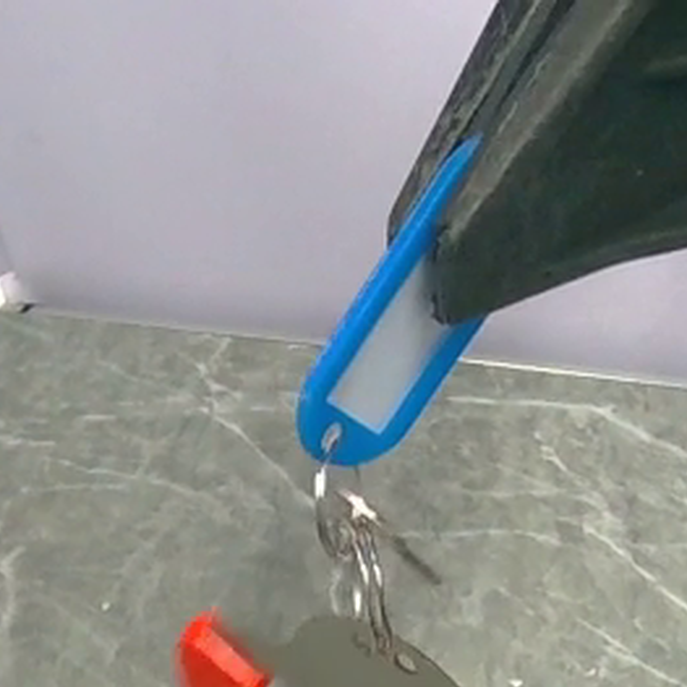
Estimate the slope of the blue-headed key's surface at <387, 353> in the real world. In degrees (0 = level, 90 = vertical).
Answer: 82°
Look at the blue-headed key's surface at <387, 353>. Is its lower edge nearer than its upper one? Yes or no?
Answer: no
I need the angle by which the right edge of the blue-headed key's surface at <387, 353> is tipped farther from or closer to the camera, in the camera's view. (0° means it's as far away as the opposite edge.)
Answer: 29° farther
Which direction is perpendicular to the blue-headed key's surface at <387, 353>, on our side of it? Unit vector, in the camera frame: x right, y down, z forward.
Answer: (0.43, 0.29, -0.85)
